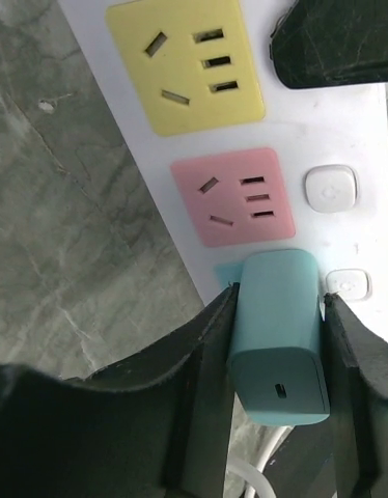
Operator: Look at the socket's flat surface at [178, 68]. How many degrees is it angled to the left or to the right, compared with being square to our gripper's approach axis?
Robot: 6 deg to the left
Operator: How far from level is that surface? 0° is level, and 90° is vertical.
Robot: 54 deg
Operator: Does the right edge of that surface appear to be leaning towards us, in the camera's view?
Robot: yes
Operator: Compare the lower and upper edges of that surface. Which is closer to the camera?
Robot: the upper edge
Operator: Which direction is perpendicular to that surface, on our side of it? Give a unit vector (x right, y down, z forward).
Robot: [-0.30, 0.65, -0.70]
